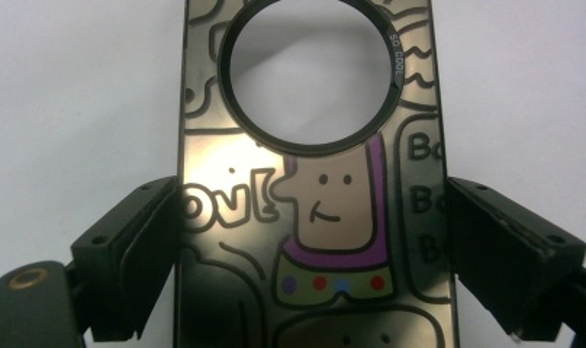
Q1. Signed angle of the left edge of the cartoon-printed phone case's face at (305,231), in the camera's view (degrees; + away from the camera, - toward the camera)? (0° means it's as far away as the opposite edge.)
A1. -6

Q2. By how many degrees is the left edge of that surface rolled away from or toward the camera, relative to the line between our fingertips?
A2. 1 degree toward the camera

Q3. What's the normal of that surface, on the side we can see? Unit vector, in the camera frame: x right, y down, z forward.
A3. (0.06, -0.12, -0.99)

